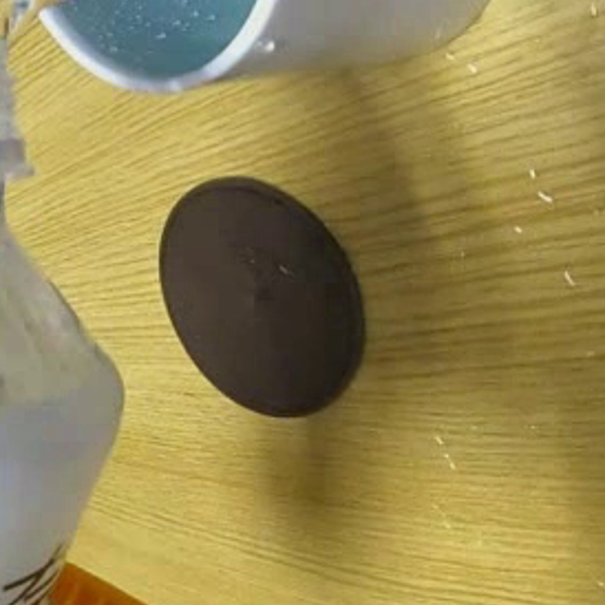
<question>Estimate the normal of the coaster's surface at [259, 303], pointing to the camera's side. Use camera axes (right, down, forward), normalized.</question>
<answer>(-0.53, 0.37, -0.76)</answer>
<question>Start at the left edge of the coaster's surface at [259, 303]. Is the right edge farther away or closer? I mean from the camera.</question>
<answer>Closer</answer>
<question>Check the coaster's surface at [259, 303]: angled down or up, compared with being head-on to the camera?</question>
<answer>Down</answer>
